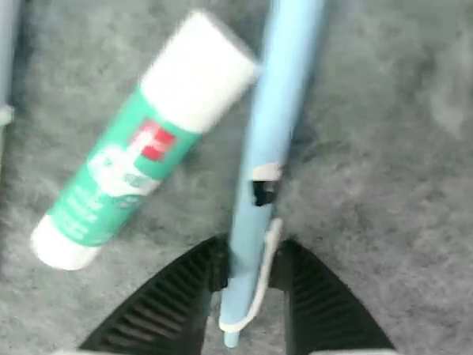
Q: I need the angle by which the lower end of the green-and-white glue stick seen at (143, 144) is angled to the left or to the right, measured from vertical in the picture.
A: To the left by 40°.
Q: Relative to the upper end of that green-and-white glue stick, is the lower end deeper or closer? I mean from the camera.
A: Deeper.
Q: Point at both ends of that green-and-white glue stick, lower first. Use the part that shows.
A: (45, 262) and (233, 35)
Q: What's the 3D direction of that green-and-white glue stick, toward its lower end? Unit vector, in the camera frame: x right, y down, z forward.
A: x=-0.65, y=0.64, z=0.41
